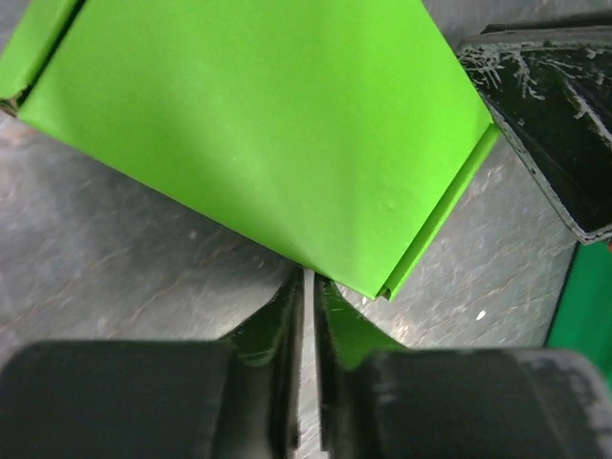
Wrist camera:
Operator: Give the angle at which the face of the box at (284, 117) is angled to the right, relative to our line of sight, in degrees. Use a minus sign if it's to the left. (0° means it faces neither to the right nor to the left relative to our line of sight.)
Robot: 22
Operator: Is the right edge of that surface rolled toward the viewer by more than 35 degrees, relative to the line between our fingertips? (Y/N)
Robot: N
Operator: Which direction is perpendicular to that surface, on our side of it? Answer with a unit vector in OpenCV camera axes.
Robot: [0.43, 0.38, -0.82]
